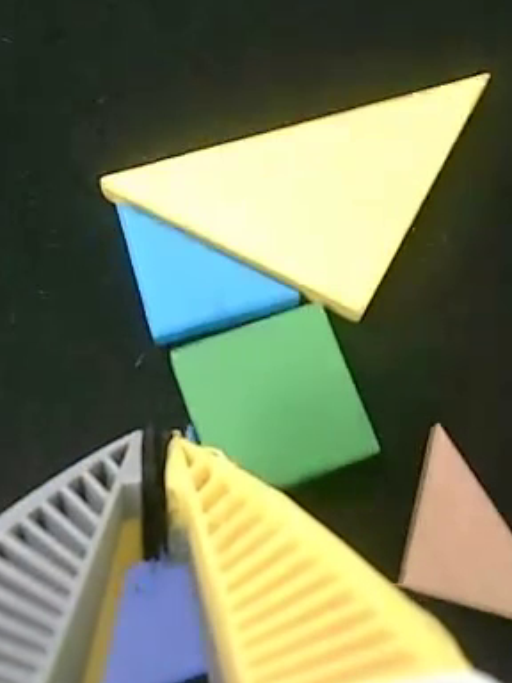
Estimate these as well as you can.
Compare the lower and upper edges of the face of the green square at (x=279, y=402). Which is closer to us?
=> lower
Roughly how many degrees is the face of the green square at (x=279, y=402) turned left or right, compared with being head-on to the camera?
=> 5° right
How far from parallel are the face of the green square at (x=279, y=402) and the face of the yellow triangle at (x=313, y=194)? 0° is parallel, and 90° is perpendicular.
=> 1°
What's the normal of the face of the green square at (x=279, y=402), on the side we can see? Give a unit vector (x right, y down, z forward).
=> [0.06, -0.27, -0.96]
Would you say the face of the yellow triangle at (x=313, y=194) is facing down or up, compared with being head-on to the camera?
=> up
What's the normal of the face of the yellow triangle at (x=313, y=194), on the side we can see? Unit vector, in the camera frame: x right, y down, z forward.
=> [0.04, -0.29, -0.96]
